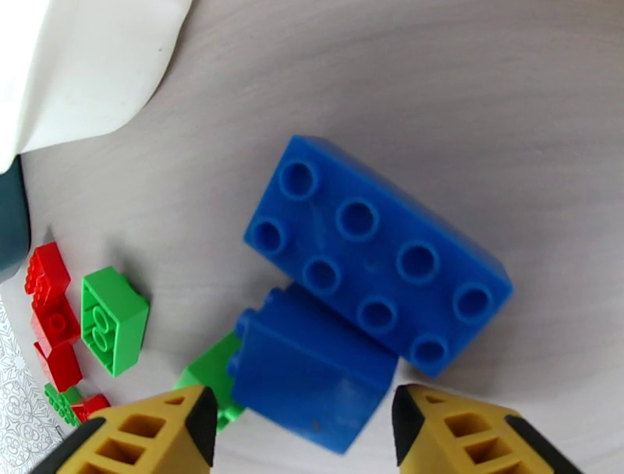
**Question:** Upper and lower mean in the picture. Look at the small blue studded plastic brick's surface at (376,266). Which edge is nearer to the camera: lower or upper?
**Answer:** upper

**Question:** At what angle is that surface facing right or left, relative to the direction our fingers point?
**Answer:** left by 20 degrees

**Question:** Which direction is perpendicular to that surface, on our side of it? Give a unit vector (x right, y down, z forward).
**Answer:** (-0.32, 0.19, -0.93)

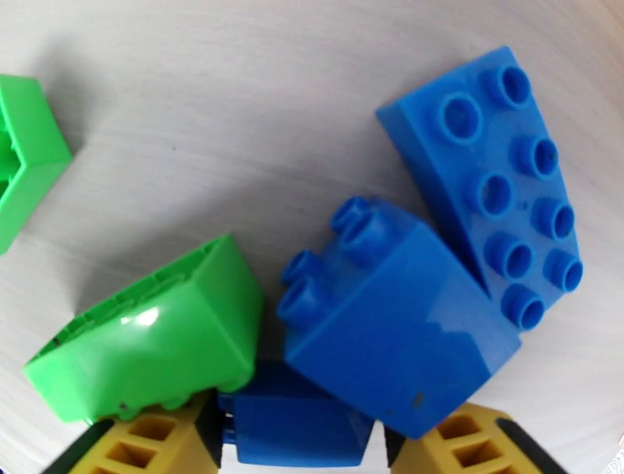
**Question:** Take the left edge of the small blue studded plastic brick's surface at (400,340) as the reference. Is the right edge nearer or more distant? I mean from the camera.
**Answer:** more distant

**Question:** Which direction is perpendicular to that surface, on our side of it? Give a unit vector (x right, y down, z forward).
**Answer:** (0.09, 0.21, -0.97)

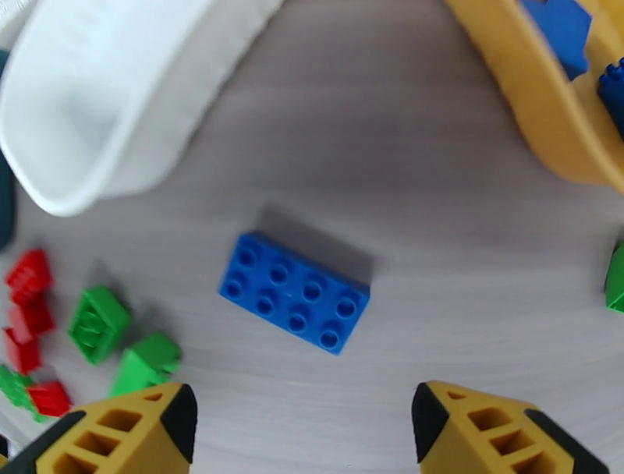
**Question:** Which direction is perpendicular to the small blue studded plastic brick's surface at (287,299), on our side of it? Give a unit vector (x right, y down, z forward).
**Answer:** (-0.13, 0.12, -0.98)

